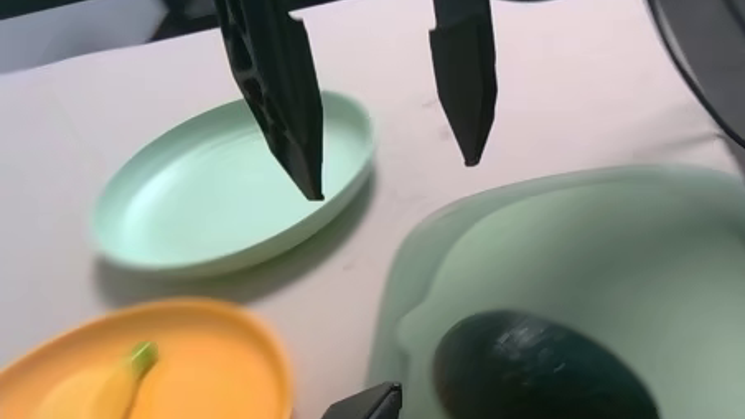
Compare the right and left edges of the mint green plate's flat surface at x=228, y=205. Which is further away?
The left edge.
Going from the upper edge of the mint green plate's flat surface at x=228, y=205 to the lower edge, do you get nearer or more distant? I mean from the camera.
Nearer.
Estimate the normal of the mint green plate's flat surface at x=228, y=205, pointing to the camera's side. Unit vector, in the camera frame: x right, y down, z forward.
(-0.33, -0.77, -0.55)
